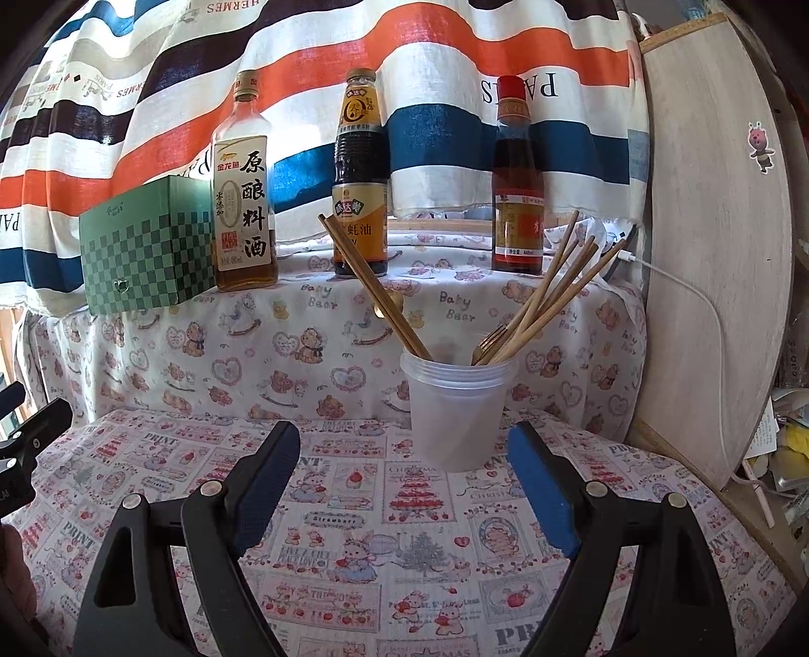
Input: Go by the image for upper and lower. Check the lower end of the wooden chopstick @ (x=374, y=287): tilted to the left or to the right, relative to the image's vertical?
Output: right
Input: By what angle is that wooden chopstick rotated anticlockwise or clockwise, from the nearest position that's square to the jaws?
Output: 32° anticlockwise
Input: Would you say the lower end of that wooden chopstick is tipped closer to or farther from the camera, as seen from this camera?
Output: farther
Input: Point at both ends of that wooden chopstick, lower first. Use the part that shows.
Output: (x=426, y=363) and (x=323, y=212)
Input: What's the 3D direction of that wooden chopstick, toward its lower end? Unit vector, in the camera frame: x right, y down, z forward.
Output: (0.53, 0.78, 0.34)
